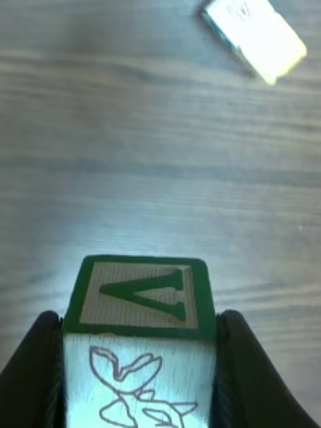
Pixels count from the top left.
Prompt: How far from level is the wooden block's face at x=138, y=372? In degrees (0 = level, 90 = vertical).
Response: 5 deg

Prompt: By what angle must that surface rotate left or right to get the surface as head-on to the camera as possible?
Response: turn it right by 5 deg

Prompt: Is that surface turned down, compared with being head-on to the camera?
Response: yes

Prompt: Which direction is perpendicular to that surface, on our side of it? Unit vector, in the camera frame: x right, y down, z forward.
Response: [-0.03, 0.38, -0.93]

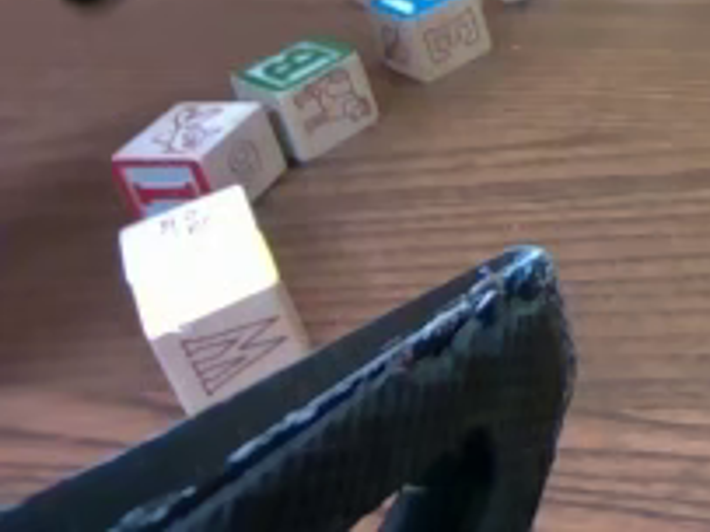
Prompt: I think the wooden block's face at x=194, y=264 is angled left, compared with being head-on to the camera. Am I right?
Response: yes

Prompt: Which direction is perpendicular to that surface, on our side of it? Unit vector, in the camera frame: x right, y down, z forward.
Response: [-0.33, -0.76, -0.57]

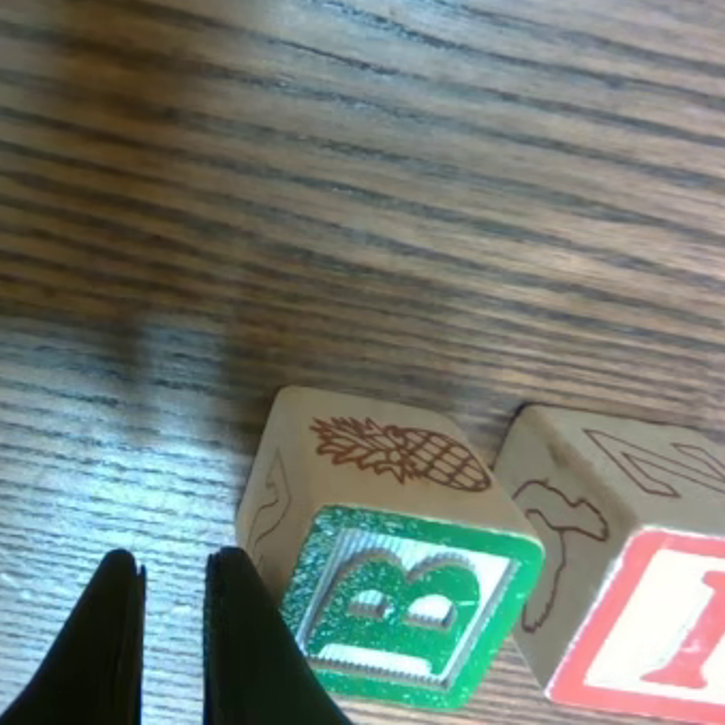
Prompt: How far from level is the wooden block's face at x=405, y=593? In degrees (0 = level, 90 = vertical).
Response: 3 deg

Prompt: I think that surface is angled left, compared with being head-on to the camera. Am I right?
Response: no

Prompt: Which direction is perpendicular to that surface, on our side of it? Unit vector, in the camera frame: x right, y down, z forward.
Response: [0.26, 0.39, -0.88]

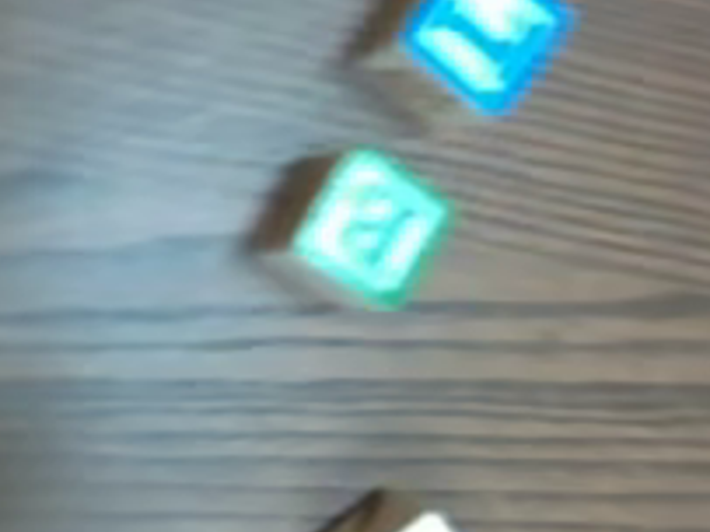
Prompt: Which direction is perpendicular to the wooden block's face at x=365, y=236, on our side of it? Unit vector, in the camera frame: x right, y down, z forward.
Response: [0.34, -0.04, -0.94]

